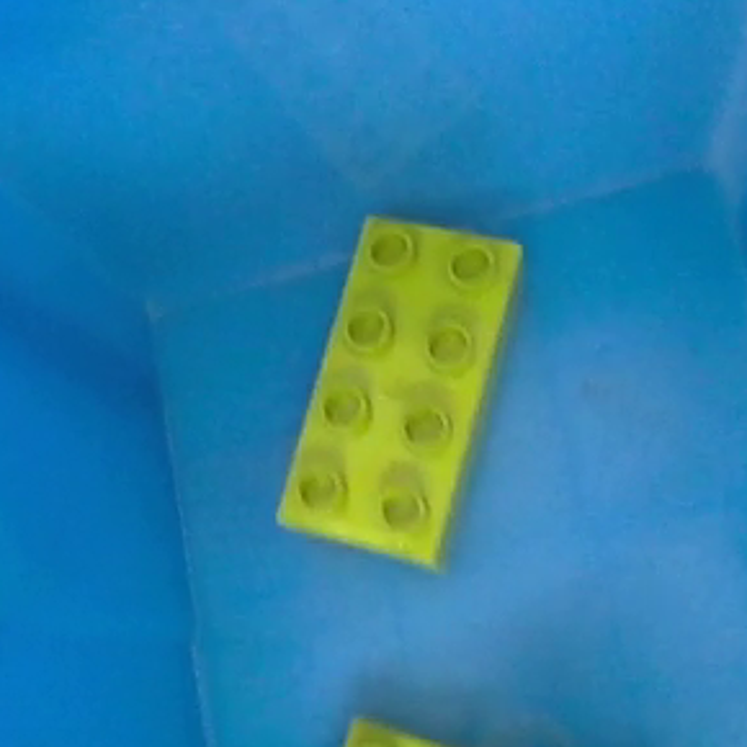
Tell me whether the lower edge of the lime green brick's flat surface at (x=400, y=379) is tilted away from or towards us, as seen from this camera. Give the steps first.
Normal (right, down, forward): x=-0.16, y=-0.27, z=-0.95
Result: towards

